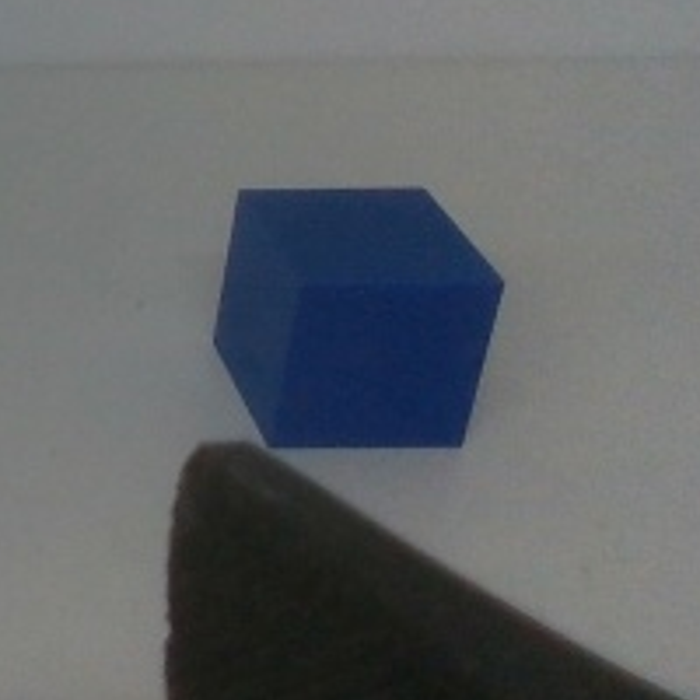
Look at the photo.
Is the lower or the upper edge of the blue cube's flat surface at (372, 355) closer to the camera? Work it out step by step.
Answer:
Normal (right, down, forward): [0.30, 0.60, -0.74]
Result: the upper edge
